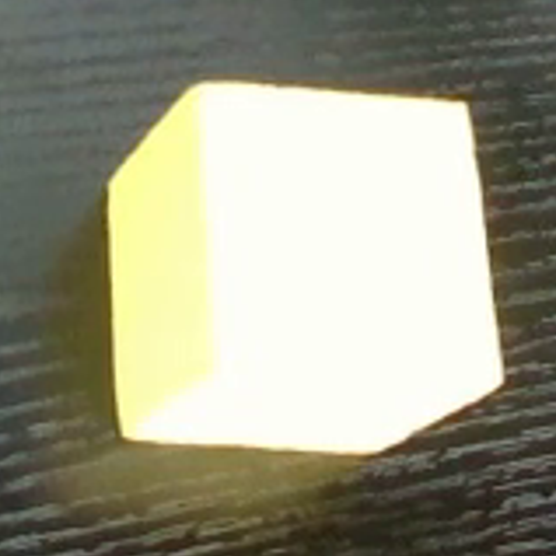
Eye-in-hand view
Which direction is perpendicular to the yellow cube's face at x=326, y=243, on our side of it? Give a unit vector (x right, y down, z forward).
x=0.34, y=-0.30, z=-0.89
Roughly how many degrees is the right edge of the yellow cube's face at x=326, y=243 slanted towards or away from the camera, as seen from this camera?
22° away
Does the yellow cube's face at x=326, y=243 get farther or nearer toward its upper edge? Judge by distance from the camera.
farther
